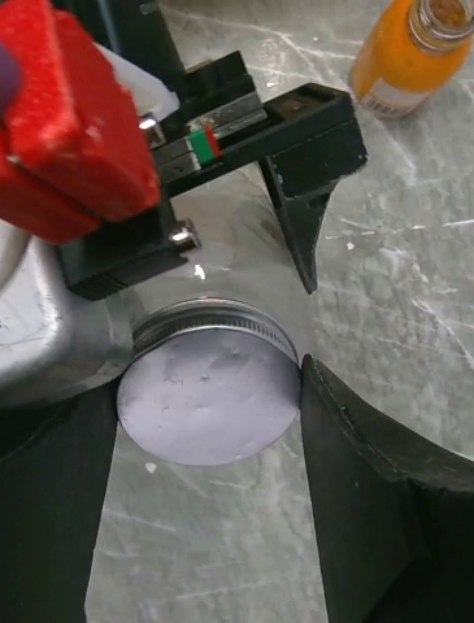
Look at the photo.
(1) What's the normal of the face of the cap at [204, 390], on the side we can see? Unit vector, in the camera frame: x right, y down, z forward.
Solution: (0.11, 0.48, -0.87)
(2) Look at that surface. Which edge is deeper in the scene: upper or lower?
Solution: lower
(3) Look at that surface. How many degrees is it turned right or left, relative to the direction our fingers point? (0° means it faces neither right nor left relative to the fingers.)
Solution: right by 6 deg
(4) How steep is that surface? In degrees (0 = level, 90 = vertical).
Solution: 25 deg
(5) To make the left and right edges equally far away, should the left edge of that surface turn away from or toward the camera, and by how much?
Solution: turn it away from the camera by 4 deg
